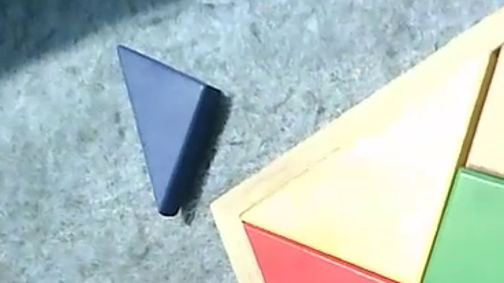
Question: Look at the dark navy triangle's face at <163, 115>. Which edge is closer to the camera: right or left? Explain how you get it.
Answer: Normal (right, down, forward): [-0.63, -0.15, -0.76]
Result: right

